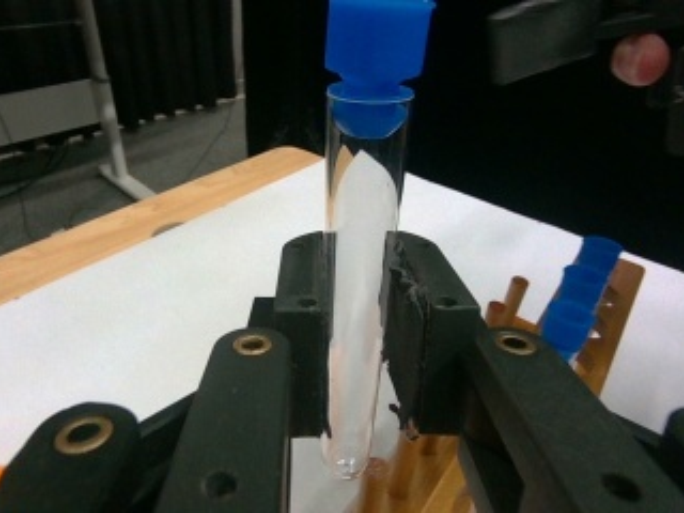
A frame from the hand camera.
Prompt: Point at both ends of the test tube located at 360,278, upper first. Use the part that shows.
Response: 371,85 and 347,478

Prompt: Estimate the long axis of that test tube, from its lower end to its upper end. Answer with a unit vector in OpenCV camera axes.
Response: (0.03, -0.86, -0.51)

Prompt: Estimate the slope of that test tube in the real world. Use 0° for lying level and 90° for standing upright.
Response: 85 degrees

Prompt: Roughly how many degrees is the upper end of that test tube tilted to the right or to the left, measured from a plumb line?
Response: Left by 3 degrees

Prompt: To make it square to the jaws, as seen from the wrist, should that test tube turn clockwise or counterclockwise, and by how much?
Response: 0 degrees

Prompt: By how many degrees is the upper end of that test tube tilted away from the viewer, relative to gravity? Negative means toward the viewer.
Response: 4

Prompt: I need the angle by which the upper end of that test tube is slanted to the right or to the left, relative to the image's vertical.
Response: Right by 3 degrees

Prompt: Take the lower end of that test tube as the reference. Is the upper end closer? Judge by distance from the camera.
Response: Yes

